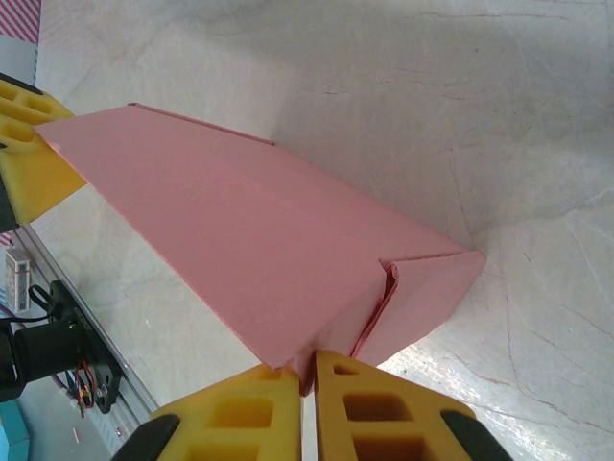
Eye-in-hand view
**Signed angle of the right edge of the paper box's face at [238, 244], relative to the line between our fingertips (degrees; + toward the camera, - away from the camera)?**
-8

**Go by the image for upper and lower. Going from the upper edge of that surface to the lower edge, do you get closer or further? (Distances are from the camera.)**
Closer.

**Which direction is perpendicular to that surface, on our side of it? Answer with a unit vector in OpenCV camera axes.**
[0.12, -0.80, -0.59]

